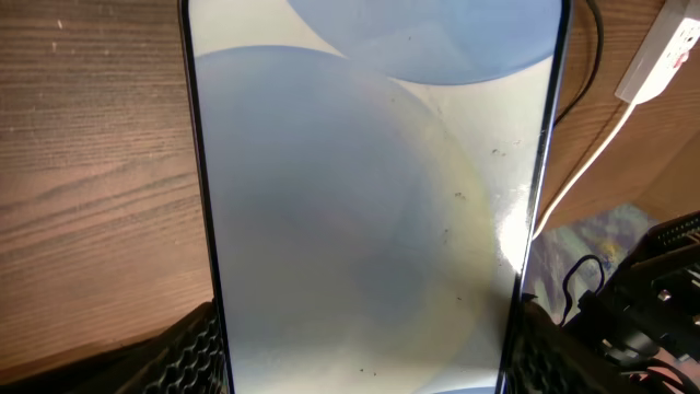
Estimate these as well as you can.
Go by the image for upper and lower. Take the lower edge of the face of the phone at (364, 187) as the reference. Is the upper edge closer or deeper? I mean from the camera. closer
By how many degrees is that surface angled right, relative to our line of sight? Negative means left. 4
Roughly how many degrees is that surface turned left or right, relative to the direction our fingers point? 2 deg right
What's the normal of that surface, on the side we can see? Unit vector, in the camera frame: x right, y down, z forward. [0.02, 0.30, -0.95]
